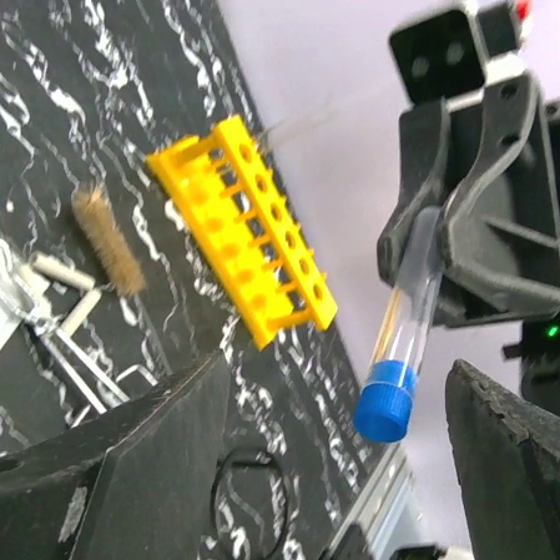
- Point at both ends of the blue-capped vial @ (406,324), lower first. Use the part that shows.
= (377,441) and (434,206)
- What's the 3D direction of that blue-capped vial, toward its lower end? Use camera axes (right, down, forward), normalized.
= x=-0.33, y=0.61, z=-0.72
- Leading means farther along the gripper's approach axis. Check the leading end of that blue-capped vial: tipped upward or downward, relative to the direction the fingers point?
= Downward
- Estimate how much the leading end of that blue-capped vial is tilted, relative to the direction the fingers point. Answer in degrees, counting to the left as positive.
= -15
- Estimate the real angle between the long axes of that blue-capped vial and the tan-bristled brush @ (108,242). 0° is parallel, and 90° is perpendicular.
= 75 degrees
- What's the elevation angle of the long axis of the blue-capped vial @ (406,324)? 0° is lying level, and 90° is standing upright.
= 2 degrees
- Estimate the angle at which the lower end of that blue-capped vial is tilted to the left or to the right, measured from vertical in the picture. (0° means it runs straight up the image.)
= 14 degrees to the left
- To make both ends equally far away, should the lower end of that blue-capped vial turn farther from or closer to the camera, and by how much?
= Turn it 50 degrees farther from the camera
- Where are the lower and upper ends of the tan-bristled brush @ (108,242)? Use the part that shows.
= (133,295) and (82,186)
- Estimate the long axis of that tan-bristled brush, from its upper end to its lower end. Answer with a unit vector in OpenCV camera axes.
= x=0.34, y=0.91, z=0.24
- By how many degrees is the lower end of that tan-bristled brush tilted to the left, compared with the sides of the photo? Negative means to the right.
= -25
